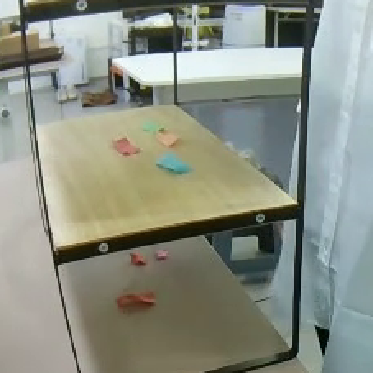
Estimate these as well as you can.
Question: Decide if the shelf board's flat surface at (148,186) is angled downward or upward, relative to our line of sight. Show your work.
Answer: Normal (right, down, forward): x=-0.05, y=-0.93, z=-0.36
Result: Up.

